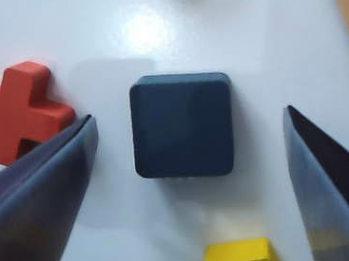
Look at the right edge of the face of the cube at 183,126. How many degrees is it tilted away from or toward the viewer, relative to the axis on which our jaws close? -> toward the viewer by 6 degrees
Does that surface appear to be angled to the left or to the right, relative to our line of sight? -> to the left
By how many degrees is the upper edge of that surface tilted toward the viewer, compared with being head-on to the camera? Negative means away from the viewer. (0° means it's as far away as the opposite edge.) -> 19
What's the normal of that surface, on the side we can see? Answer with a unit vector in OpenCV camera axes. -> [-0.16, 0.32, -0.93]
